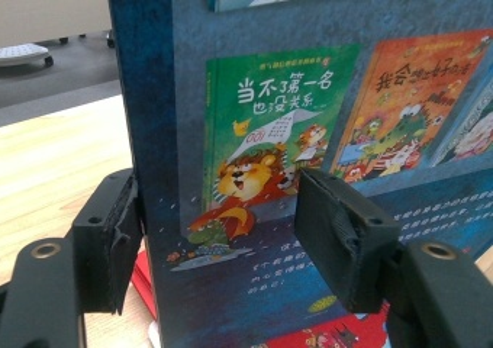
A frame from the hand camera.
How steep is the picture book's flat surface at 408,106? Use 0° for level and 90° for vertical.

83°

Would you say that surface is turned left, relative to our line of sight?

no

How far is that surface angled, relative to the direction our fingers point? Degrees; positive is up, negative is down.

-19

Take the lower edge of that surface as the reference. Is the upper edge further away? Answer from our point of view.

no

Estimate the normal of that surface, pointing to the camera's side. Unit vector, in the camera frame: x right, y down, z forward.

[0.41, 0.58, -0.71]

